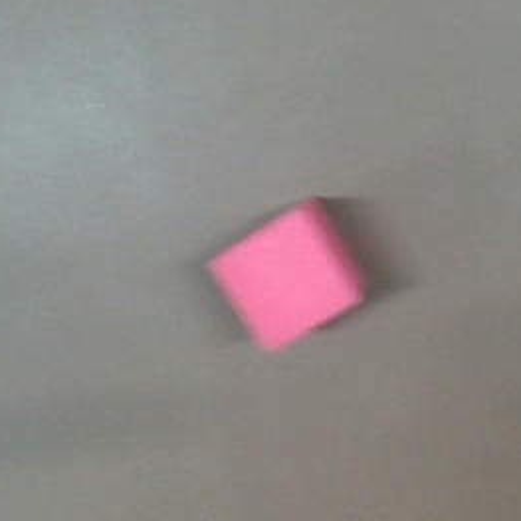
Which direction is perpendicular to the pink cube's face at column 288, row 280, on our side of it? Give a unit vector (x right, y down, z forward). x=-0.17, y=0.17, z=-0.97
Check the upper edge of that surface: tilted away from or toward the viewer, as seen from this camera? toward the viewer
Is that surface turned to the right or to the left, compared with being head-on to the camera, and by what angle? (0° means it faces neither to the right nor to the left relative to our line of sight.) to the left by 8°
